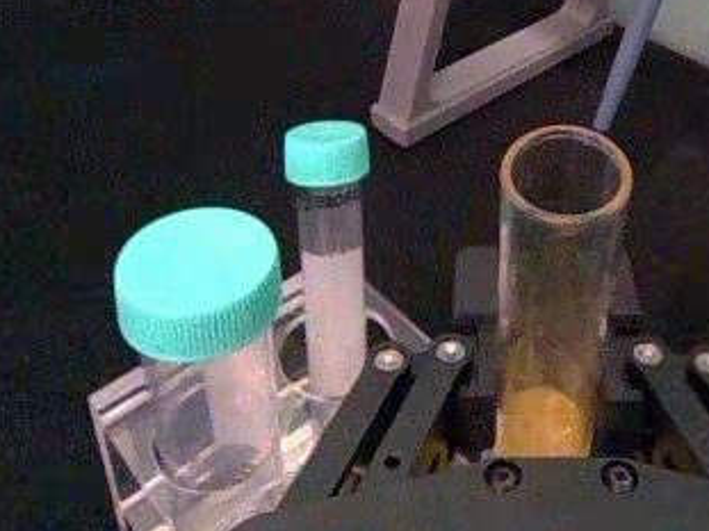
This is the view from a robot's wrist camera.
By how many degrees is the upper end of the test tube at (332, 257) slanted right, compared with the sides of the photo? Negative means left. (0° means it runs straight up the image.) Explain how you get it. Ends: upper (324, 121); lower (342, 404)
Result: -4
